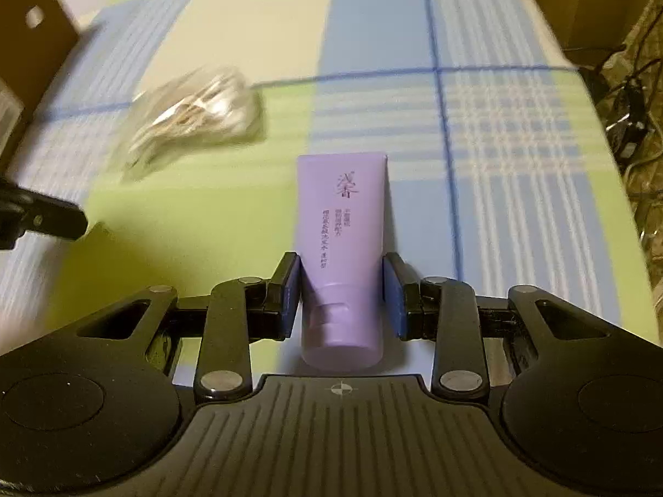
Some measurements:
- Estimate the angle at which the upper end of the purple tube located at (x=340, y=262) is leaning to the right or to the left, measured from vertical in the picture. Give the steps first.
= Ends: upper (x=340, y=152); lower (x=339, y=371)
Result: 0 degrees
